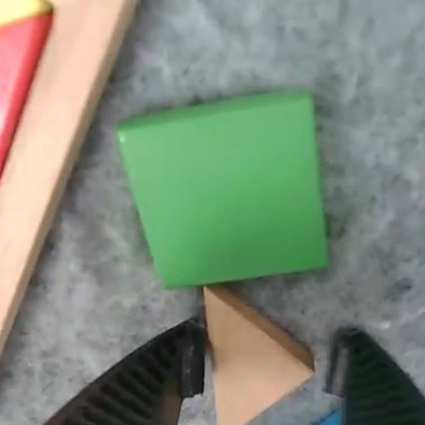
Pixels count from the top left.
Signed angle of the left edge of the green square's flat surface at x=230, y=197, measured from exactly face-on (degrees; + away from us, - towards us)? 5
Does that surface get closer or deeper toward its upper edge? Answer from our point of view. Closer.
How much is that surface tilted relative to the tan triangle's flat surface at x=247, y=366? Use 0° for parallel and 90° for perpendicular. 4°.
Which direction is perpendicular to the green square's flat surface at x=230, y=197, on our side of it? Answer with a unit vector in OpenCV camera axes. [-0.11, 0.32, -0.94]
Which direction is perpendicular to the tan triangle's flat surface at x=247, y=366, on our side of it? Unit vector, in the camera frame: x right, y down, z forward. [-0.14, 0.37, -0.92]
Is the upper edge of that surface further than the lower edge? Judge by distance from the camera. No.
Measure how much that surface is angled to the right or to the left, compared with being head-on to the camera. 6° left.
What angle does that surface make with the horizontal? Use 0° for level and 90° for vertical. 2°.
